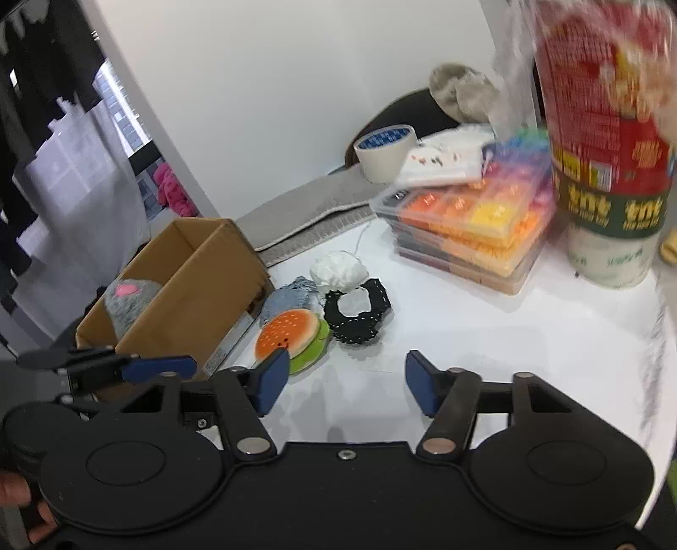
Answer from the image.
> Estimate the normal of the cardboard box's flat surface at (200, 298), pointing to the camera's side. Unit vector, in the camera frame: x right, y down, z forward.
x=0.71, y=0.07, z=-0.70
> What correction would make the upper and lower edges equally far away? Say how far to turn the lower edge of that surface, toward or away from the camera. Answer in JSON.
{"turn": "toward", "degrees": 8}
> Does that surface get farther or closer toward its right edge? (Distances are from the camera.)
farther
